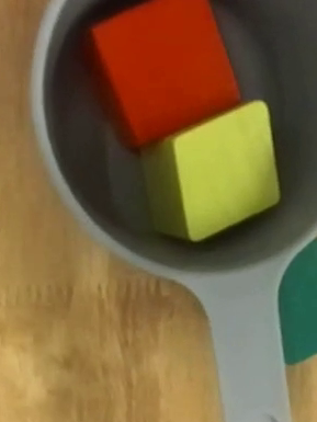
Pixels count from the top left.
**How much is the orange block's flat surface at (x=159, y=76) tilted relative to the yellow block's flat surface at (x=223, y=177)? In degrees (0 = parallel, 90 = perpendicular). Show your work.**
Normal (right, down, forward): [0.19, 0.06, -0.98]
Other normal: [0.27, 0.03, -0.96]
Result: 5°.

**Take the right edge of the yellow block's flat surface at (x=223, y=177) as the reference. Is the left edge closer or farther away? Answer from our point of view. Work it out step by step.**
Normal (right, down, forward): [0.27, 0.03, -0.96]
Result: Closer.

